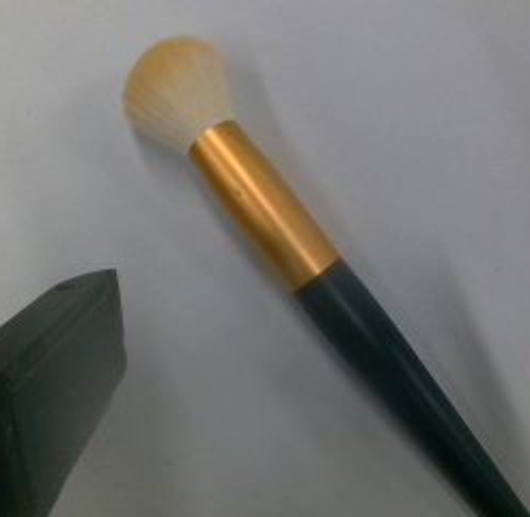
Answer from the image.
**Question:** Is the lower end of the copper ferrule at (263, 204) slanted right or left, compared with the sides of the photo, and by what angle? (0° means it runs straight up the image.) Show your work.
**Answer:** Ends: lower (317, 275); upper (207, 130)
Result: Right by 37 degrees

